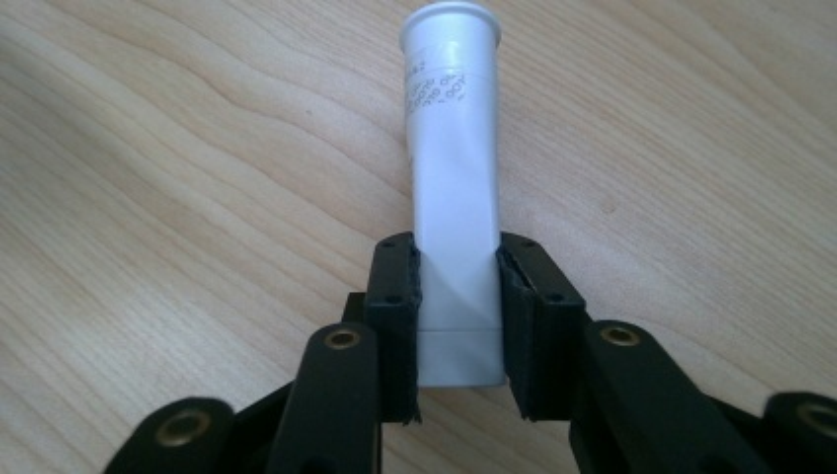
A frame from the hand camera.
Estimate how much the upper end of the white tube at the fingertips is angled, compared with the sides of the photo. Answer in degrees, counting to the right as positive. -3
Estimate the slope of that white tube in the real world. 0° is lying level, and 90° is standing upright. 11 deg
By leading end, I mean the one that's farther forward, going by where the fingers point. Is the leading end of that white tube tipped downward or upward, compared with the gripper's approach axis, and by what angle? Upward by 68 deg
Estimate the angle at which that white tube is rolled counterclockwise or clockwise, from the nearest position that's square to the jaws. Counterclockwise by 3 deg
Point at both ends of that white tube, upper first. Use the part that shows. <446, 2> and <464, 386>
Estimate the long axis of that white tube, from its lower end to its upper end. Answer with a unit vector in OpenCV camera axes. x=-0.04, y=-1.00, z=0.07
